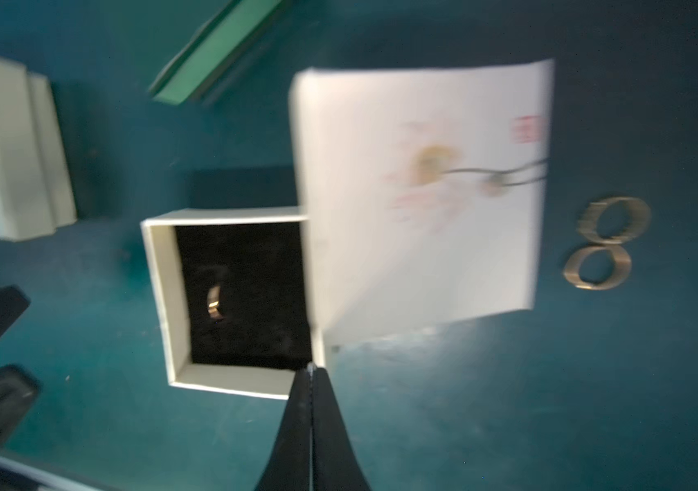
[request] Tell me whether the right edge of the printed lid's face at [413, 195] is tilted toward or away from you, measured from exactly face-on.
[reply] away
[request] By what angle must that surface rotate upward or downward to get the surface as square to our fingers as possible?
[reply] turn it down by 17 deg
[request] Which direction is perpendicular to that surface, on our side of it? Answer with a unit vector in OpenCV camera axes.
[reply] [0.33, 0.19, -0.93]
